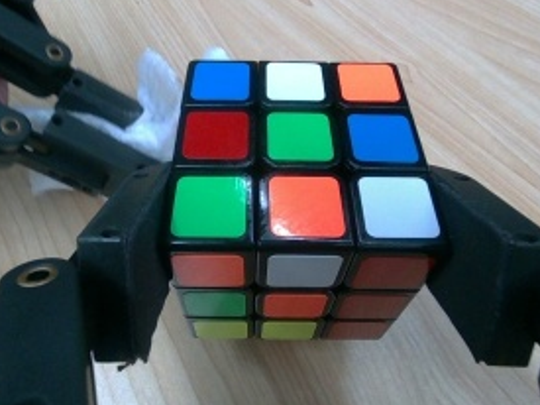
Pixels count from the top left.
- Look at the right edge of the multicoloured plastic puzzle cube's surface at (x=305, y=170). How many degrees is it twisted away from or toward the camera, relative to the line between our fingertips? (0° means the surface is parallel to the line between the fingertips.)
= away by 1 degree
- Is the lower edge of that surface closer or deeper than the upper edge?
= closer
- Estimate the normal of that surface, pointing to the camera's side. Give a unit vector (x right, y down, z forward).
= [0.06, -0.52, -0.85]
